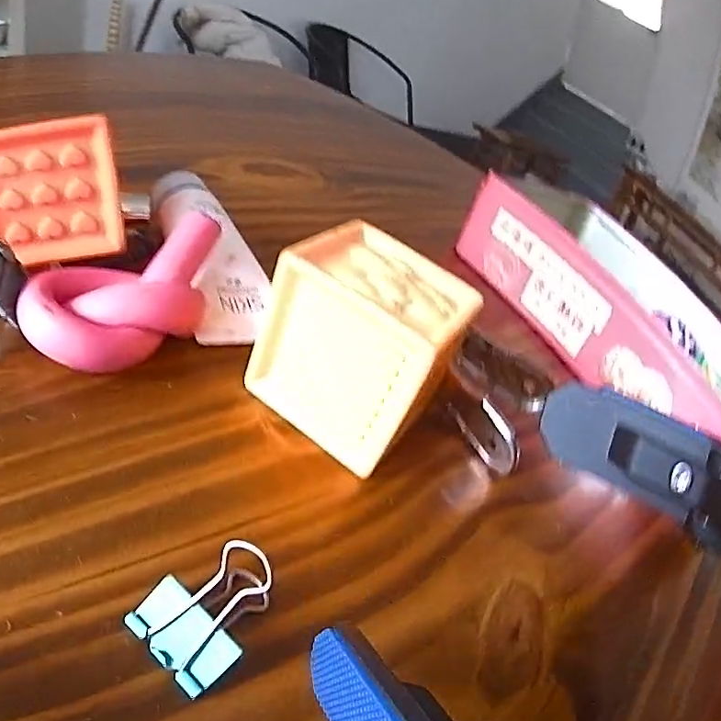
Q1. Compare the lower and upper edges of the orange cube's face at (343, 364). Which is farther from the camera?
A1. lower

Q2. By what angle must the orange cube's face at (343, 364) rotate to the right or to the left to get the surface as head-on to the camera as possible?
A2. turn it 32° right

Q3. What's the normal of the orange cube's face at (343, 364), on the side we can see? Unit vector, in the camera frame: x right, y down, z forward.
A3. x=-0.48, y=0.35, z=-0.81

